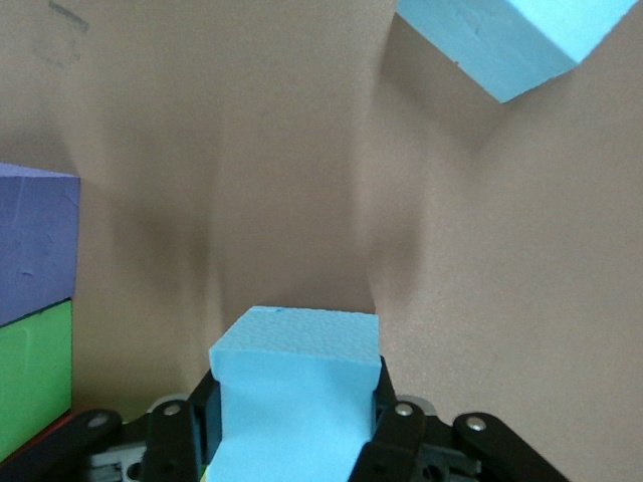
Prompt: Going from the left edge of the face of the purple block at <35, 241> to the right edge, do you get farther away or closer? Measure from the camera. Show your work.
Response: Normal (right, down, forward): x=0.99, y=0.15, z=-0.07
Result: farther away

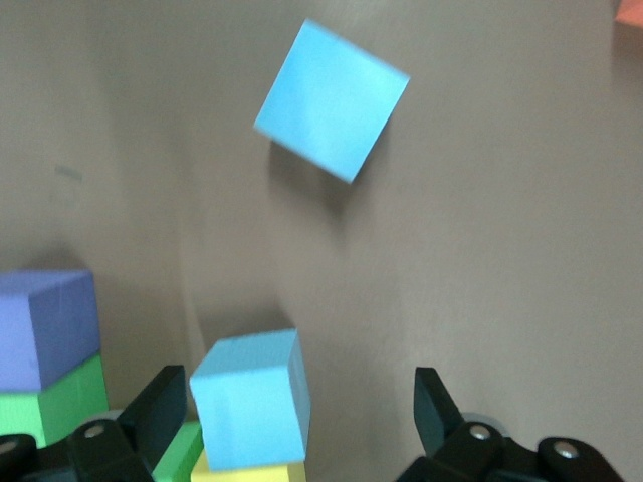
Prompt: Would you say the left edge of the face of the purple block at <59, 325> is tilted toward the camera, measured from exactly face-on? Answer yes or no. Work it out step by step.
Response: Normal (right, down, forward): x=1.00, y=-0.03, z=-0.05
Result: yes

